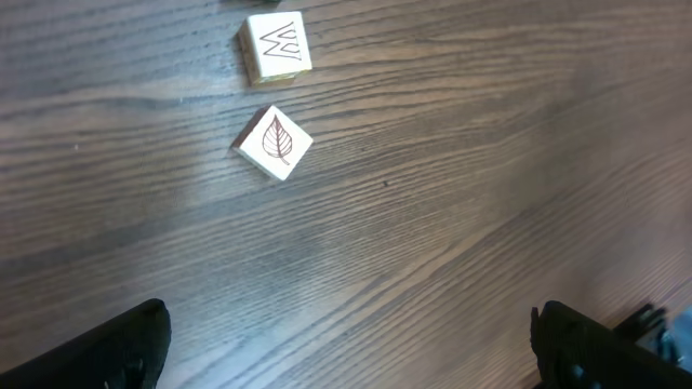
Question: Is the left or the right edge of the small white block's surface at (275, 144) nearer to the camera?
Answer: The left edge.

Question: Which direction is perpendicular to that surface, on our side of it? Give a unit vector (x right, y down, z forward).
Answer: x=0.45, y=0.10, z=-0.89

